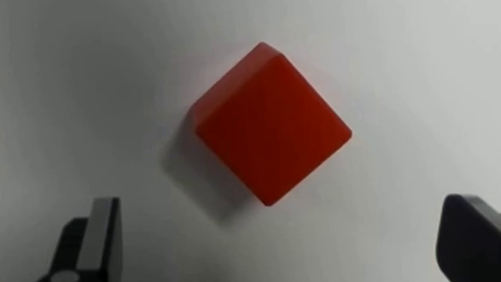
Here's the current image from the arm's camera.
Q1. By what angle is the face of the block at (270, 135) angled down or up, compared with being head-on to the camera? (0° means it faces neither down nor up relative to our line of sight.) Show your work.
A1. Normal (right, down, forward): x=0.08, y=0.30, z=-0.95
Result: down by 17 degrees

